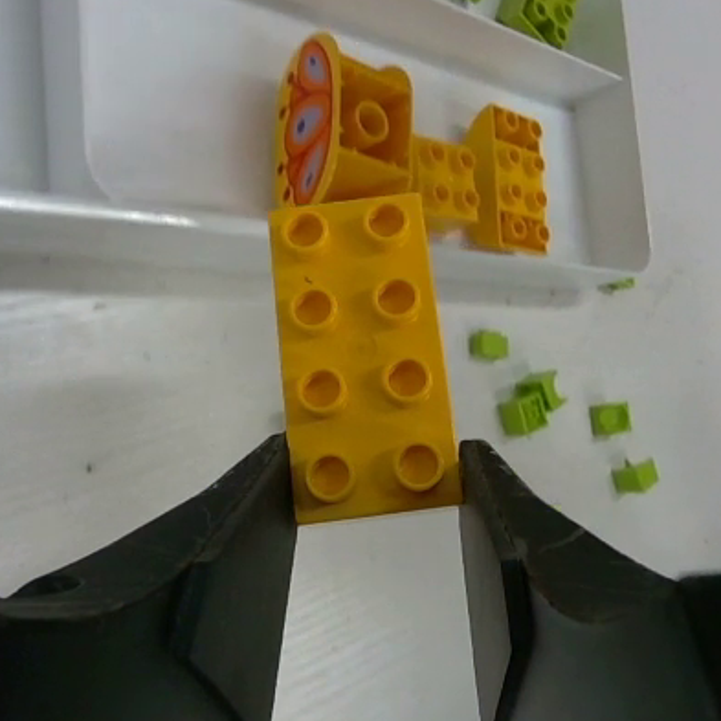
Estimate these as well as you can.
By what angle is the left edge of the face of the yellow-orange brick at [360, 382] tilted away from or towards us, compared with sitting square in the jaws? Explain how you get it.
Normal (right, down, forward): (-0.07, -0.23, -0.97)
Line between the fingertips: (1.00, -0.01, -0.08)
Result: towards by 1°
